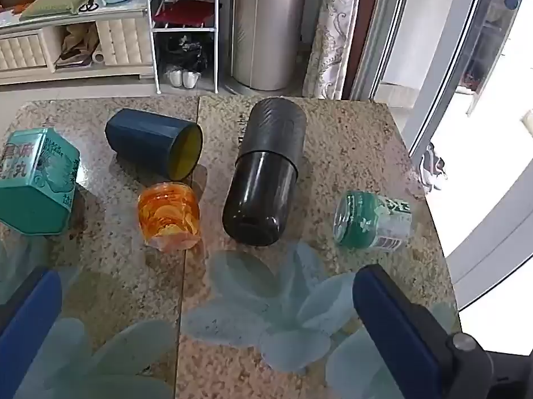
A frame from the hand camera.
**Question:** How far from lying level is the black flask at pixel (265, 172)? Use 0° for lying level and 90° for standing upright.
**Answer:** 8°

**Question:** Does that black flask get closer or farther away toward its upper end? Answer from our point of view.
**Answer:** Farther away

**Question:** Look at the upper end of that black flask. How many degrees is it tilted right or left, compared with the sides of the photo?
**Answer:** Right by 13°

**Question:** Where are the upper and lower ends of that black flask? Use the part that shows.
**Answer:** (282, 98) and (248, 245)

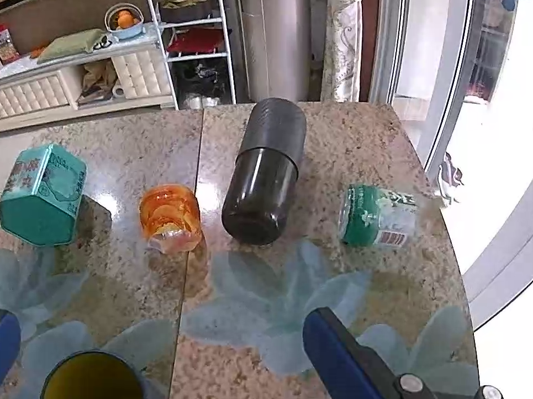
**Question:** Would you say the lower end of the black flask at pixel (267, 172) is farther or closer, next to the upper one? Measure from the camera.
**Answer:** Closer

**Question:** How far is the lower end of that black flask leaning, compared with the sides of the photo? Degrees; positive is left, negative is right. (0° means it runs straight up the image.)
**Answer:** 14

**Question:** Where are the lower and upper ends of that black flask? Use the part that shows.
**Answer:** (247, 245) and (283, 98)

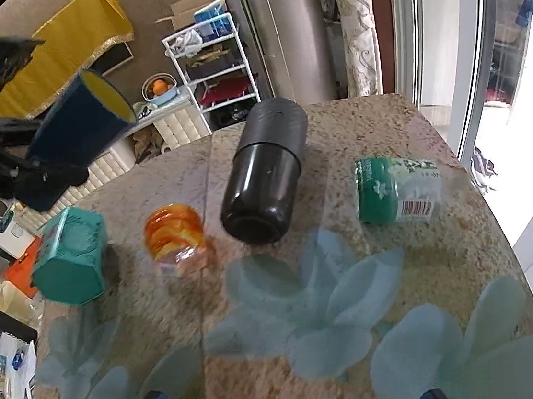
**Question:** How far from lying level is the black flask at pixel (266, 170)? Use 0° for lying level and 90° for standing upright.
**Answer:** 9°

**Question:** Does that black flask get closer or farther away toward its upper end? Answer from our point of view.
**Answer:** Farther away

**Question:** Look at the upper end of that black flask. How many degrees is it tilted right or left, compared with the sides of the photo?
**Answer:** Right by 12°

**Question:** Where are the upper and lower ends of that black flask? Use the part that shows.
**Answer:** (283, 98) and (251, 245)

